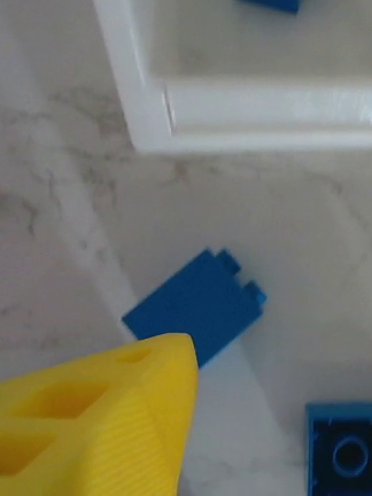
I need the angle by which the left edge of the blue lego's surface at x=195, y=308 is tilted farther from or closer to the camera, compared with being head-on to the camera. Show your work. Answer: Normal (right, down, forward): [-0.16, -0.11, -0.98]
Result: 8° farther from the camera
